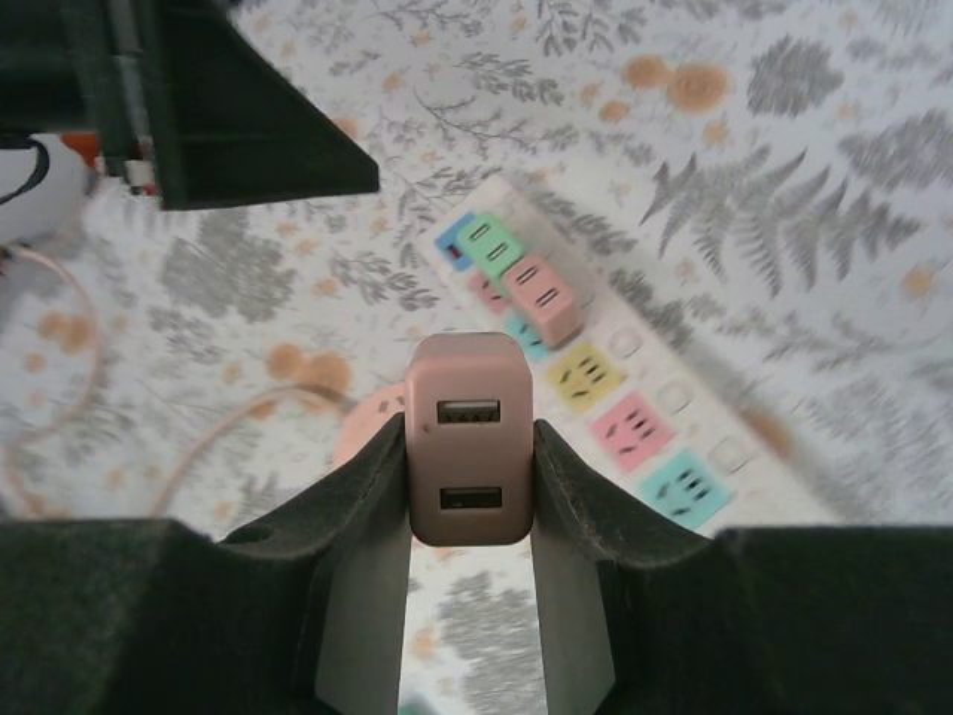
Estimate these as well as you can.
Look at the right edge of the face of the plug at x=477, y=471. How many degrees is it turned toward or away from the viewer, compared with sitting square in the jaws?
0°.
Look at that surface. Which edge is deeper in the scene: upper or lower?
Lower.
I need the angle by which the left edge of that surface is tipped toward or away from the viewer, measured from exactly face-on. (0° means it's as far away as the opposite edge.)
0°.
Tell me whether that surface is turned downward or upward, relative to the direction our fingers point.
Up.
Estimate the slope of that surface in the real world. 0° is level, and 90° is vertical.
34°.
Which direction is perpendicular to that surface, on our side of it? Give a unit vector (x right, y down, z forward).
x=-0.01, y=0.20, z=-0.98
